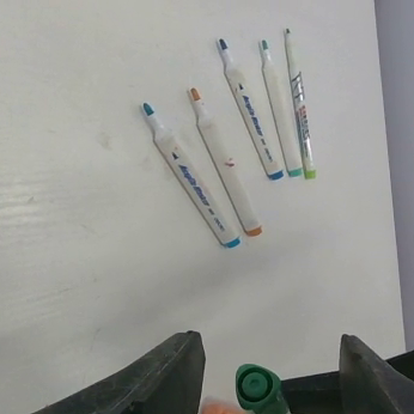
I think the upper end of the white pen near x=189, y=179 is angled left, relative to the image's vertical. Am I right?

yes

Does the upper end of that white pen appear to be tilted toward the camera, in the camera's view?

yes

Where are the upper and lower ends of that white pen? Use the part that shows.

x=142, y=104 and x=233, y=247

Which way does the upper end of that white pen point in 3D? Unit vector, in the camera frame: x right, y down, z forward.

[-0.47, -0.76, -0.45]

